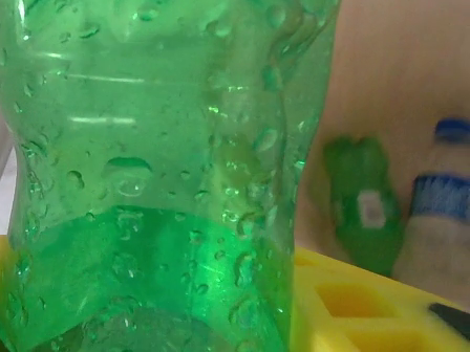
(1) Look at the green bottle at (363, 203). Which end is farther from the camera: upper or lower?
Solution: the upper end
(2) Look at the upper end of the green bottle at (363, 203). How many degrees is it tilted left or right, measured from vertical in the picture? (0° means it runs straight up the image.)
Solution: 11 deg left
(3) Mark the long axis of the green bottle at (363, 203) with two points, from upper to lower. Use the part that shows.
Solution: (351, 136) and (377, 275)
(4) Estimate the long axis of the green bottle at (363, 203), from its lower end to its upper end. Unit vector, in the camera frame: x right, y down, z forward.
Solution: x=-0.02, y=-0.95, z=0.32
